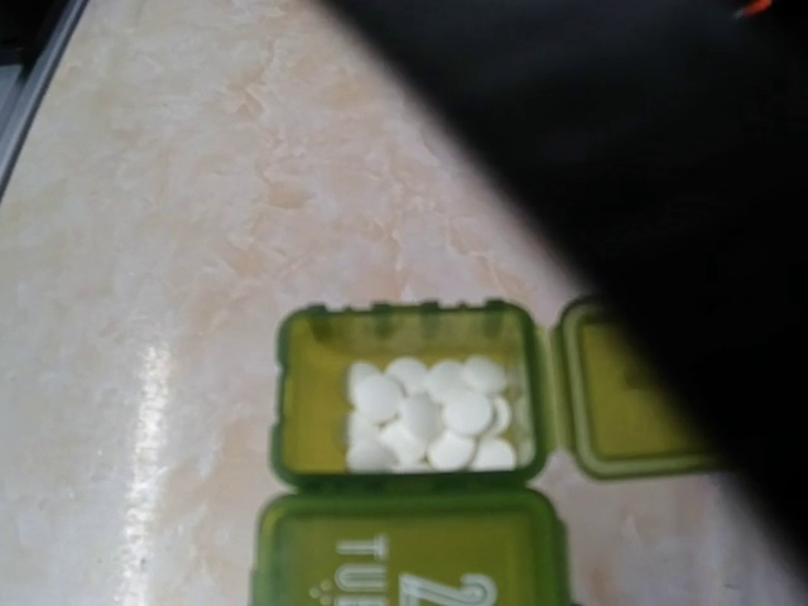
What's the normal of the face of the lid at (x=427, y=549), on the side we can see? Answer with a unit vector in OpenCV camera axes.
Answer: (-0.10, -0.47, -0.88)
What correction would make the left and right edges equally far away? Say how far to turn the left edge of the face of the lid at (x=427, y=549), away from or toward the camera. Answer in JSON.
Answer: {"turn": "toward", "degrees": 4}
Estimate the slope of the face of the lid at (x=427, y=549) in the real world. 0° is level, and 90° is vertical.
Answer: 7°
